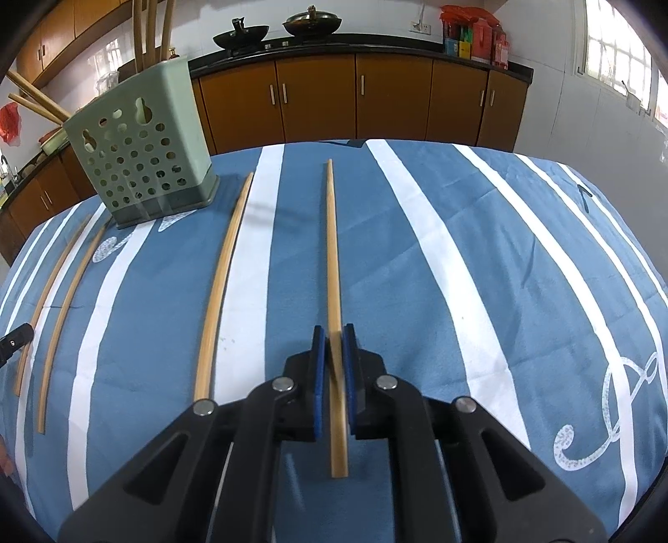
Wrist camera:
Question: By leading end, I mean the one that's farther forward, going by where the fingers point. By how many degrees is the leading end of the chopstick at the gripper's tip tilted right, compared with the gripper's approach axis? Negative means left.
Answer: -2

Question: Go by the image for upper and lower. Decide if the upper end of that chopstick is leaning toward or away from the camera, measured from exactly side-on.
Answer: away

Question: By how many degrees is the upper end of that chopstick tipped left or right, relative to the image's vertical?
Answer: 2 deg left

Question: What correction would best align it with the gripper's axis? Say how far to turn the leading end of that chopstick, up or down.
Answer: turn it 35 deg down

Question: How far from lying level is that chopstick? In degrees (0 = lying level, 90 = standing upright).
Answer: 0 deg

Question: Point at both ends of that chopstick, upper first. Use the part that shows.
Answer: [329, 159] and [340, 477]

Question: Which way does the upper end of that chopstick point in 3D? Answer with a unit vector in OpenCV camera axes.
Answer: [-0.03, -0.77, 0.64]

